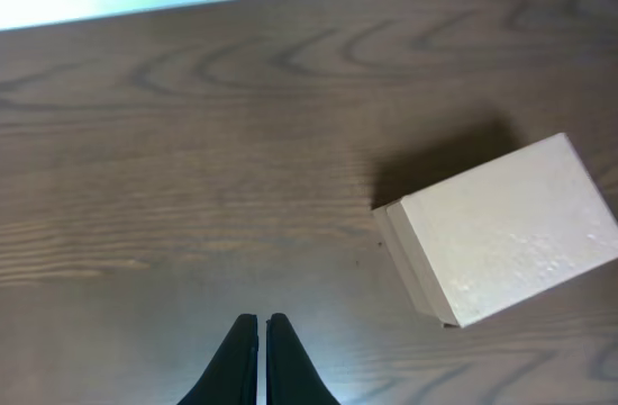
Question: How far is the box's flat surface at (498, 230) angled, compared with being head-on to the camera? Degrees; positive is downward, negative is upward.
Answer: -8

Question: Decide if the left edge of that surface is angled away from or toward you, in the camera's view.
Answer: Toward me.

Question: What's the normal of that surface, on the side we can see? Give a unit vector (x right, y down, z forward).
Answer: x=0.14, y=-0.18, z=-0.97

